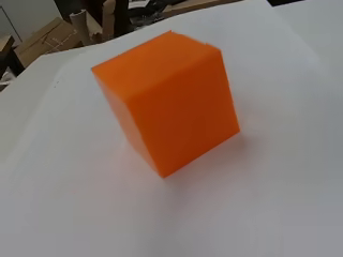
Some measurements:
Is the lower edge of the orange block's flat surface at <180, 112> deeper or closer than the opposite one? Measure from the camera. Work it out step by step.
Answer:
Normal (right, down, forward): [0.44, 0.46, -0.77]
Result: Deeper.
